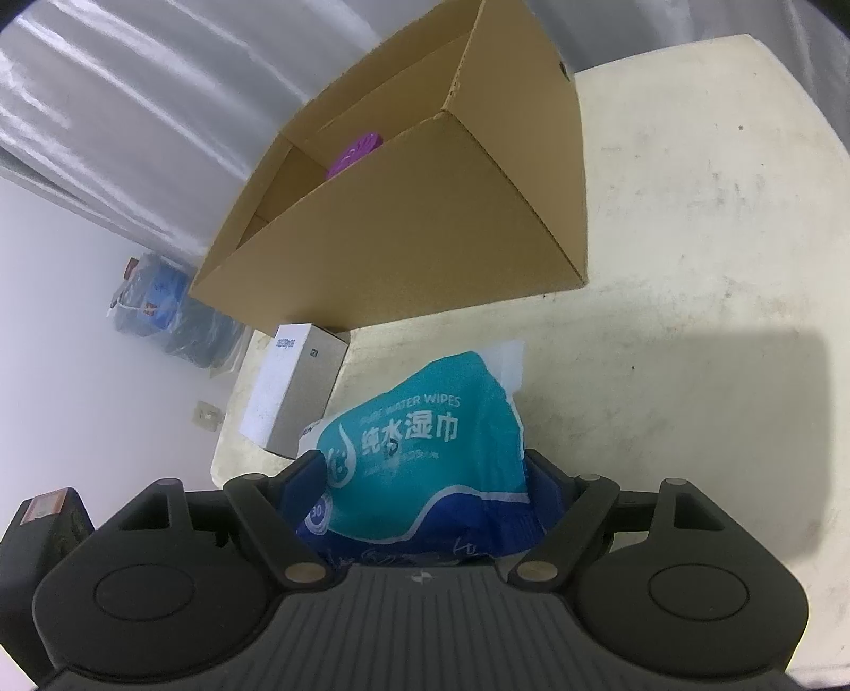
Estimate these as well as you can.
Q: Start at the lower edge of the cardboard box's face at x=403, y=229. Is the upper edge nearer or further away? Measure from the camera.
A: Nearer.
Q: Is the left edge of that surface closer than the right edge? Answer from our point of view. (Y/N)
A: N
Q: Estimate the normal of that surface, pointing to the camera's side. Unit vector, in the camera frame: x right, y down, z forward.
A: [-0.24, 0.90, -0.36]
